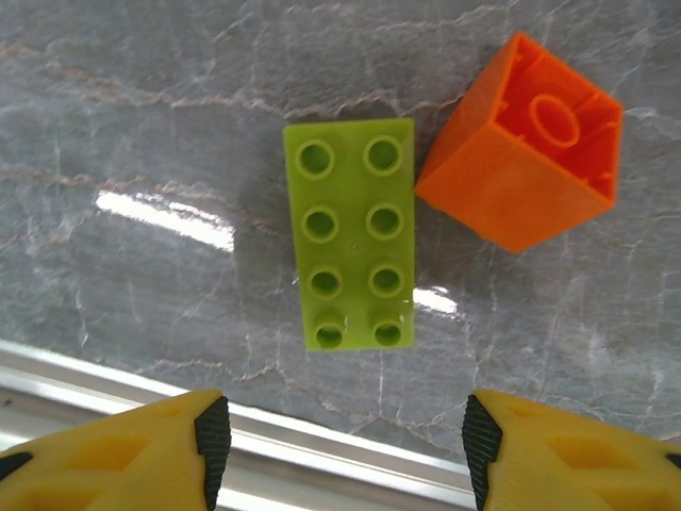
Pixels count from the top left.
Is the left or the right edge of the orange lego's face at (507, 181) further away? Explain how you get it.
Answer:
Normal (right, down, forward): [-0.38, 0.80, -0.47]
Result: The left edge.
